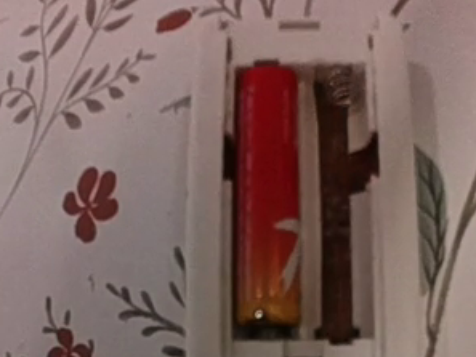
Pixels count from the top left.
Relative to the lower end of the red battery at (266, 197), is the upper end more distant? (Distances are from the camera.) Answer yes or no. Yes
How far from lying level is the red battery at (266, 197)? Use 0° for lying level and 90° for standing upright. 0°
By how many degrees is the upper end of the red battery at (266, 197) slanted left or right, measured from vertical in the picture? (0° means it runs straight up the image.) Left by 1°
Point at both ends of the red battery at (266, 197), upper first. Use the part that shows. (265, 66) and (269, 327)
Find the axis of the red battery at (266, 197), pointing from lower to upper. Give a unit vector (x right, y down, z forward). [-0.01, -0.95, 0.33]
